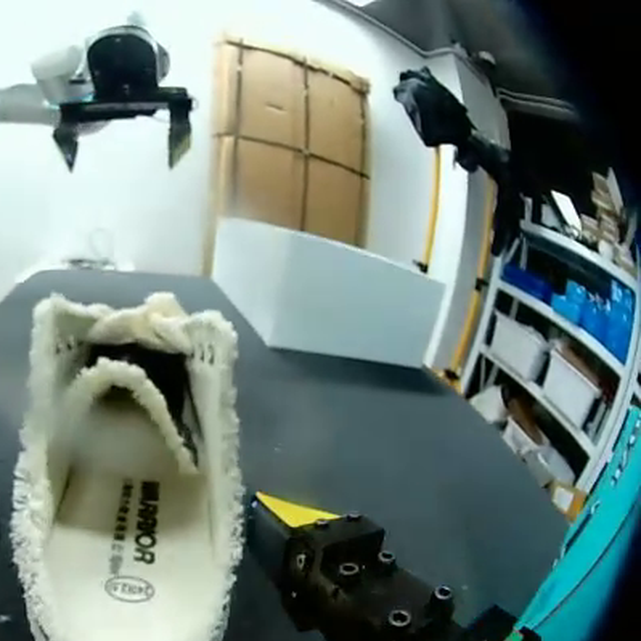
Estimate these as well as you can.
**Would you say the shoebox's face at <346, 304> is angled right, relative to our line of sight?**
yes

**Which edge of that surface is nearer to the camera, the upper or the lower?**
upper

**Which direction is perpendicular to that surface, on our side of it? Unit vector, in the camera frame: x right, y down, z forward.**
x=0.44, y=0.35, z=-0.83

